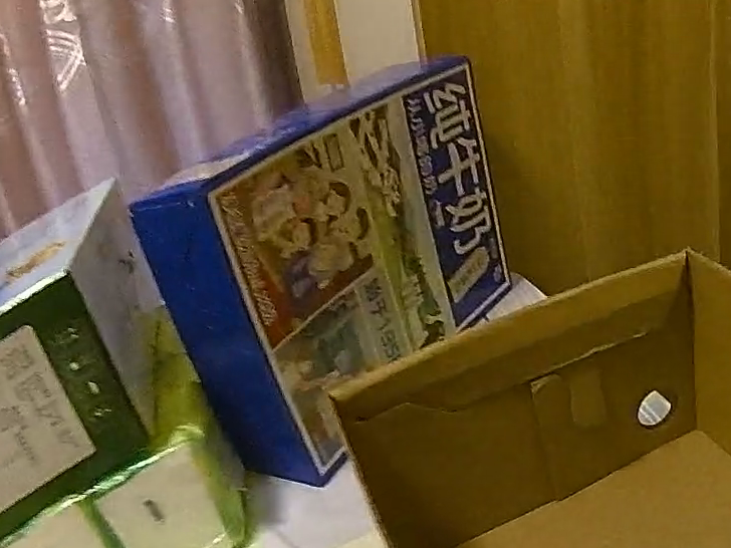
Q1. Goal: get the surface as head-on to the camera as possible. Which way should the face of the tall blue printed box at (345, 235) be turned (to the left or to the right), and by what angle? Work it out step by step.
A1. Normal (right, down, forward): [0.73, 0.02, -0.68]
Result: turn it left by 45 degrees

